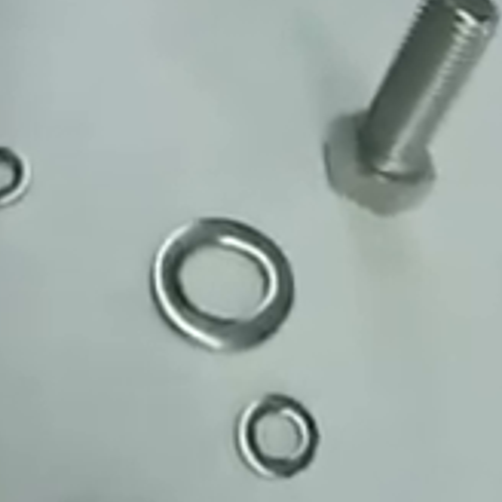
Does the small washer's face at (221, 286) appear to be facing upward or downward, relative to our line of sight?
Up
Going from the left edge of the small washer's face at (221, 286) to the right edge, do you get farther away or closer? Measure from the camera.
Farther away
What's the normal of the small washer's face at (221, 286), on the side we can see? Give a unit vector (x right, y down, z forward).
(0.25, -0.53, -0.81)
